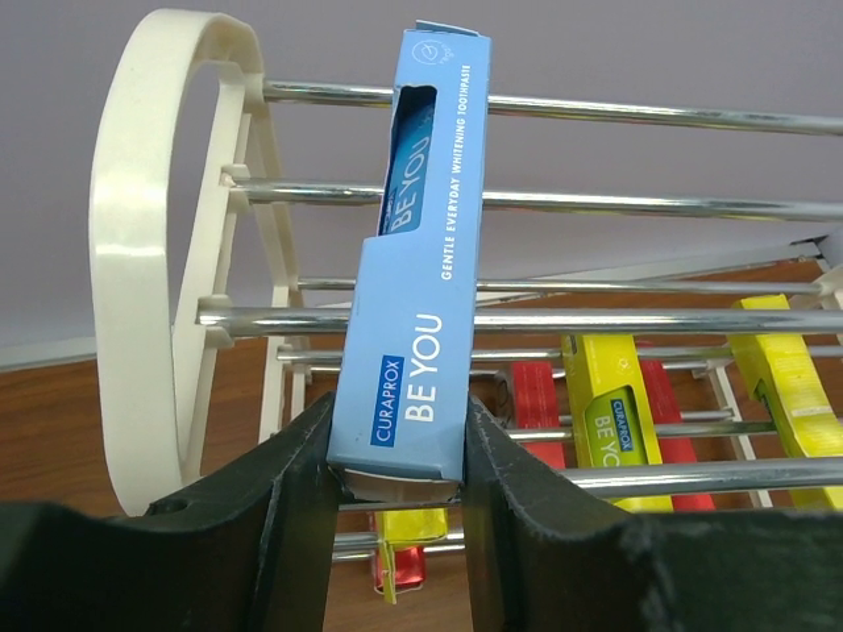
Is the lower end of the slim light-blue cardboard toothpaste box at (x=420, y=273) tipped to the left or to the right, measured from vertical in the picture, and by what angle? Left by 7 degrees
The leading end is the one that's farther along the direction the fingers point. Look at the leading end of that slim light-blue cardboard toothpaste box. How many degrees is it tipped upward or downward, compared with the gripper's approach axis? Up by 14 degrees
